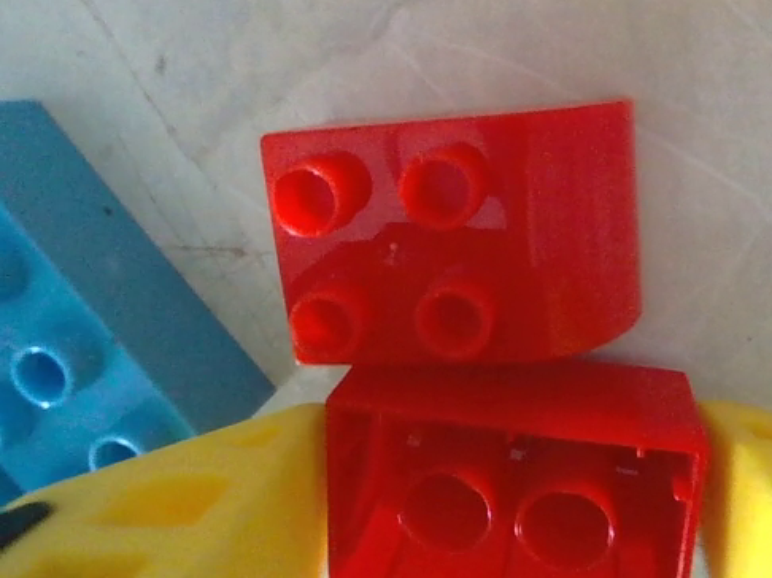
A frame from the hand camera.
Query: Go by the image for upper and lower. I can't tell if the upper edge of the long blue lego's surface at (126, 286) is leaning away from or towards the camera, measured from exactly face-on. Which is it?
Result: away
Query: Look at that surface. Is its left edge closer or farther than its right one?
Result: closer
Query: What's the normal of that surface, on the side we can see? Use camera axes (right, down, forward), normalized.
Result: (0.72, -0.53, -0.45)
